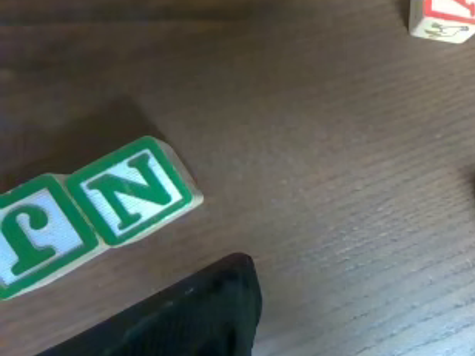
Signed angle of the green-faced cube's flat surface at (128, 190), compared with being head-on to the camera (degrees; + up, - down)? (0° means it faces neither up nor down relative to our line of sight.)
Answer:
1
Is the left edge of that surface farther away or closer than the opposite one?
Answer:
farther away
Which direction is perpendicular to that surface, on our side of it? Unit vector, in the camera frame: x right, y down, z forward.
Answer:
[-0.08, -0.03, -1.00]
